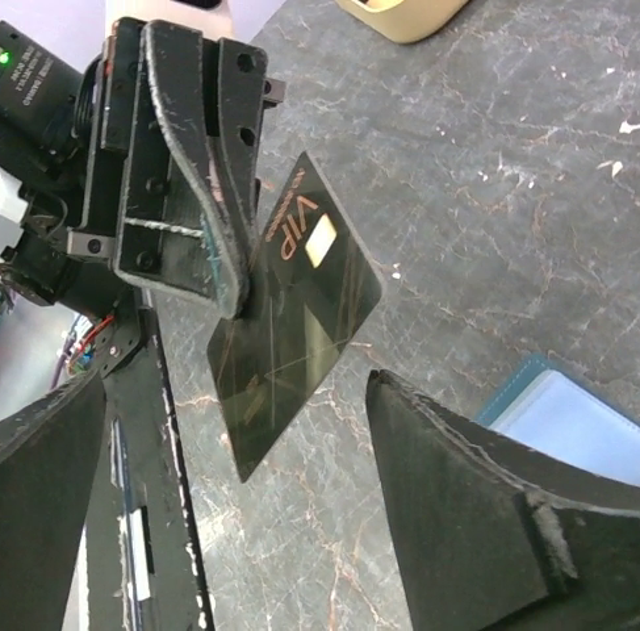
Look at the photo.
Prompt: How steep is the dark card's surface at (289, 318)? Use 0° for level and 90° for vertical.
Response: 22°

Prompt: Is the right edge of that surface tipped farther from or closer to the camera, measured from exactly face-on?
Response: Closer to the camera

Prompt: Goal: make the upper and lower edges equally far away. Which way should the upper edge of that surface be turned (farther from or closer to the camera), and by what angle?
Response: Turn it closer to the camera by 8°

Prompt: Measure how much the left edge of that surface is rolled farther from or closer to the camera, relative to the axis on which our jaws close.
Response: Farther from the camera by 58°

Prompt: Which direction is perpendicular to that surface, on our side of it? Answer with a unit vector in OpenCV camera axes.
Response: [-0.77, -0.09, -0.63]

